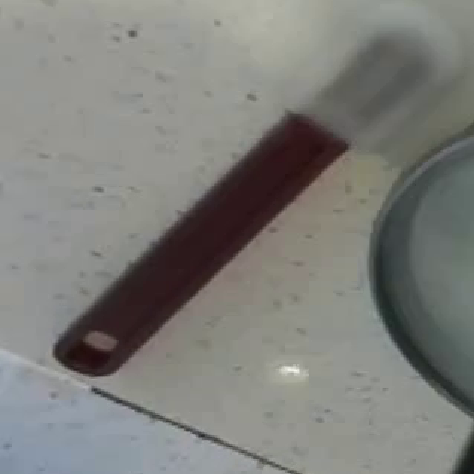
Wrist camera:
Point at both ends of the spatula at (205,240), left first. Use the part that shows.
(70,369) and (324,126)
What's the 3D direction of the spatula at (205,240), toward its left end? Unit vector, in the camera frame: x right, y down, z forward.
[-0.40, 0.45, 0.80]
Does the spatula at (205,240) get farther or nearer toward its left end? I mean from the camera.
Farther.
